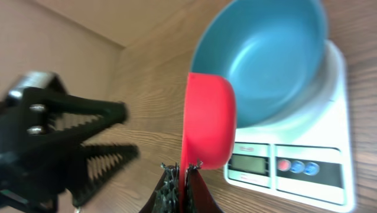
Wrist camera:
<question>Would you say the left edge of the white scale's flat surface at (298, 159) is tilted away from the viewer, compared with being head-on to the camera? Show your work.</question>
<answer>Normal (right, down, forward): [-0.74, -0.14, -0.66]
Result: yes</answer>
